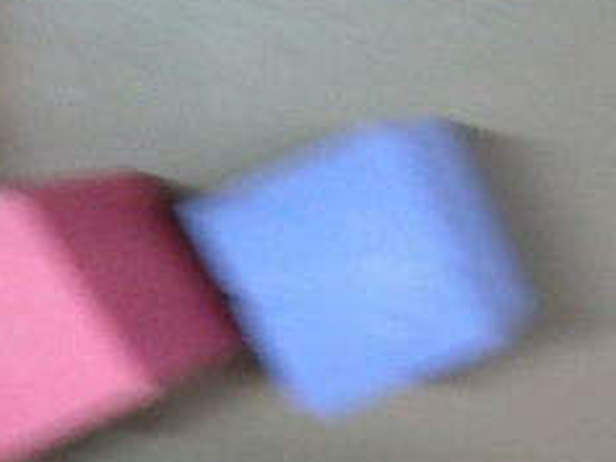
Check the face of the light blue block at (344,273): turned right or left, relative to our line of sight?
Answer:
Left
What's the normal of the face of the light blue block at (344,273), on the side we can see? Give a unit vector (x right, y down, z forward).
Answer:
[-0.36, 0.11, -0.93]
